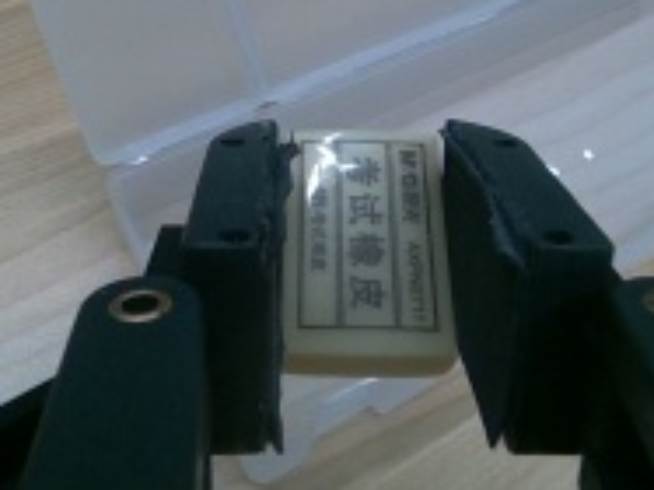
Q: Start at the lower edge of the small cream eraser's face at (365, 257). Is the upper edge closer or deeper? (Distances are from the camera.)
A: Deeper
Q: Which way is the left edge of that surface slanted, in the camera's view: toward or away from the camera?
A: Toward the camera
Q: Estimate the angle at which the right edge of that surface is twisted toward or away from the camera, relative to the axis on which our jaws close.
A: Away from the camera by 3 deg
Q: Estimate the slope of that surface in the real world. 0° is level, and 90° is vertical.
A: 1 deg
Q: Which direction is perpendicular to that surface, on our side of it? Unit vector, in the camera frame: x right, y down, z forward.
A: [0.10, -0.48, -0.87]
